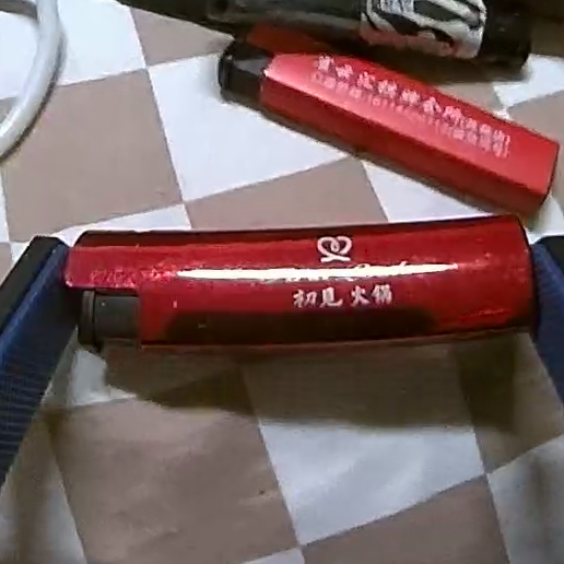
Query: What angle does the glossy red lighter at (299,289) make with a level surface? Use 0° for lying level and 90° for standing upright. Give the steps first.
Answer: Ends: right (533,266); left (65,293)
Axis, left to right (right, down, forward): (1.00, -0.05, -0.02)
Up: (0.08, -0.24, -0.97)
Result: 7°.
